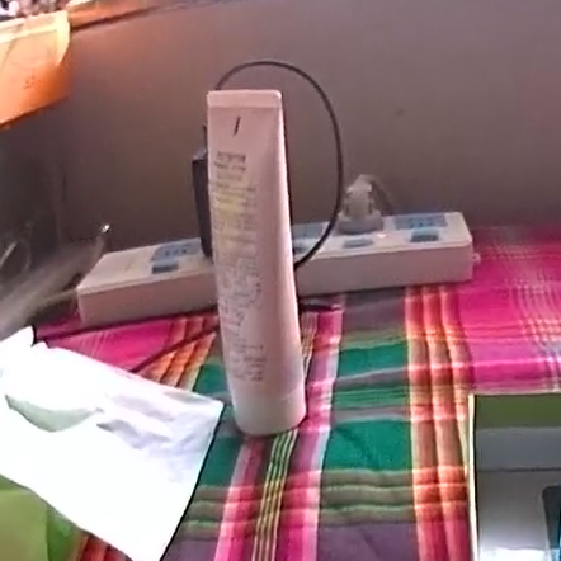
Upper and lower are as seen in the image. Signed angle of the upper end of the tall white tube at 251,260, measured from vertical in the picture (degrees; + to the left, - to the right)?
3
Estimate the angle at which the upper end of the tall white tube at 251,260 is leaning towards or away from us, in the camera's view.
towards by 16 degrees
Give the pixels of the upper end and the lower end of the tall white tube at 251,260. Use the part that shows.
246,87 and 267,435
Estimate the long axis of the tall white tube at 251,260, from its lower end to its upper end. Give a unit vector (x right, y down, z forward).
x=-0.08, y=-0.96, z=-0.28
